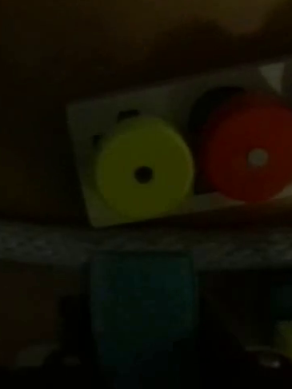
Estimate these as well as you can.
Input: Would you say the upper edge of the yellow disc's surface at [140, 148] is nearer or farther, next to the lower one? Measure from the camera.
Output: Nearer.
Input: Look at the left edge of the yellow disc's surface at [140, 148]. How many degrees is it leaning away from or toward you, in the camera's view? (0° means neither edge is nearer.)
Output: 4 deg toward me.
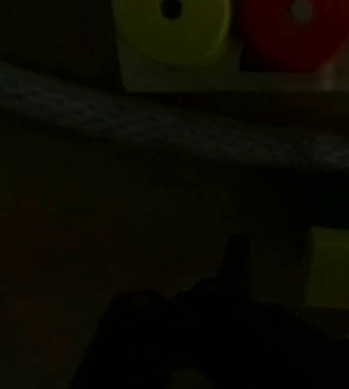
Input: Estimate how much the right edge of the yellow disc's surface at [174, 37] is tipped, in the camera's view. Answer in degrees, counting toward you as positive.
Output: 13
